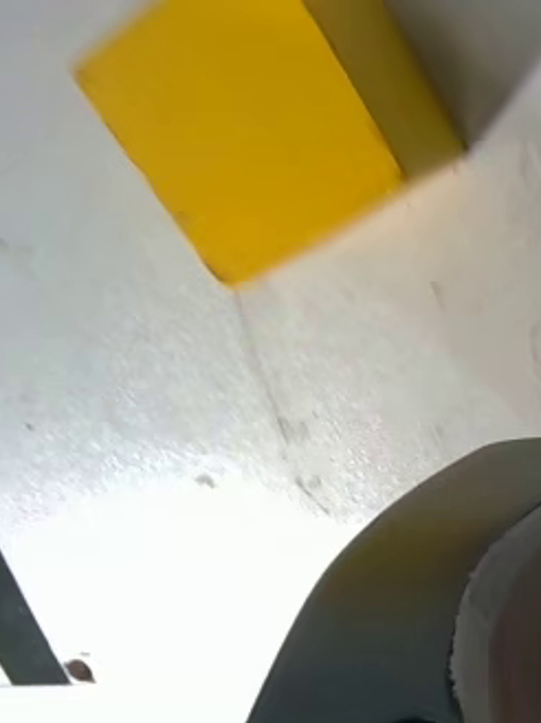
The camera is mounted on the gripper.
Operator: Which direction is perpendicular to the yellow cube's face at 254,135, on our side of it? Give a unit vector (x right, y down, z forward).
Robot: x=-0.42, y=0.33, z=-0.84
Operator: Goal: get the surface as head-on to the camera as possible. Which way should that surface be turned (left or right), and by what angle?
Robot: Turn it right by 26 deg.
